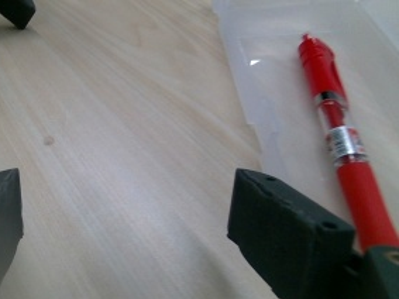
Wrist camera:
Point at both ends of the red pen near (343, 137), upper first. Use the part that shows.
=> (307, 33) and (383, 250)
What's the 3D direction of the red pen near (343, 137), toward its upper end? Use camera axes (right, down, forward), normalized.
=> x=-0.02, y=-0.80, z=0.61
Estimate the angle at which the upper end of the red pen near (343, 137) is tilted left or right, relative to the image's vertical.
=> 19 deg left.
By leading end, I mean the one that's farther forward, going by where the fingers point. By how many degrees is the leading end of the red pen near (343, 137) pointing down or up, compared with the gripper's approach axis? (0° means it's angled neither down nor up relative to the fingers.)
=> 40 deg up.
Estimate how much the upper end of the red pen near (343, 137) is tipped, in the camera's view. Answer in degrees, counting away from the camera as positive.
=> 39
